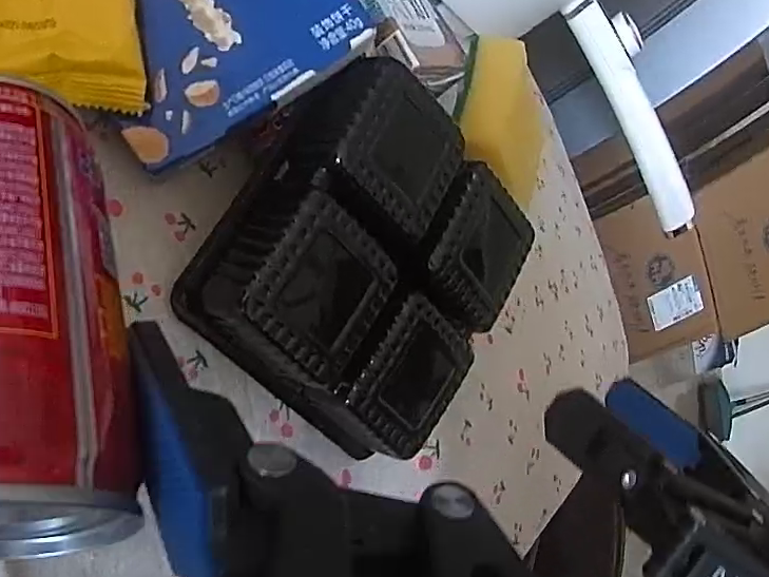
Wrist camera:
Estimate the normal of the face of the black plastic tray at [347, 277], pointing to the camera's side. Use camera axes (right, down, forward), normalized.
(0.64, 0.14, -0.76)

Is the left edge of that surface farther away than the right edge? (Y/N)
N

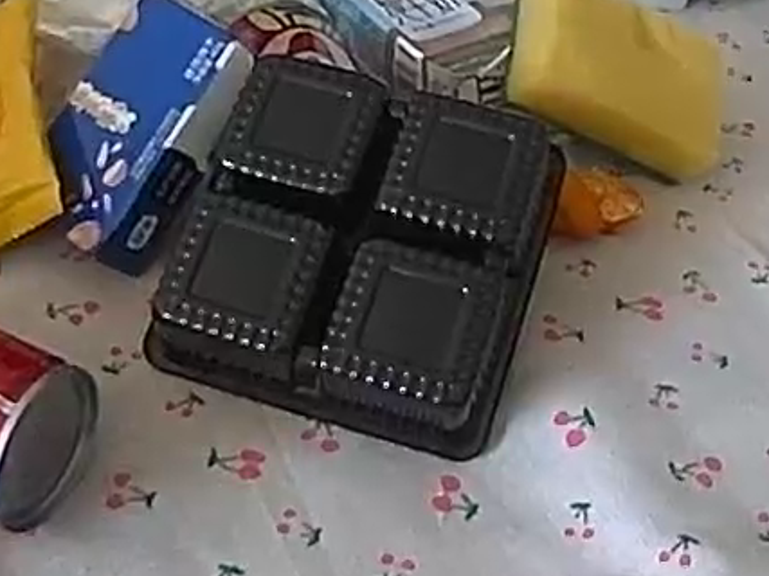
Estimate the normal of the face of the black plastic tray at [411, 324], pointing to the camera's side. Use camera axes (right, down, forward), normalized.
(-0.01, -0.35, -0.94)

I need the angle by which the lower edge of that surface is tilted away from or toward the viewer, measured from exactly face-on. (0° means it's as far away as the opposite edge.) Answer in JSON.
{"direction": "toward", "degrees": 19}

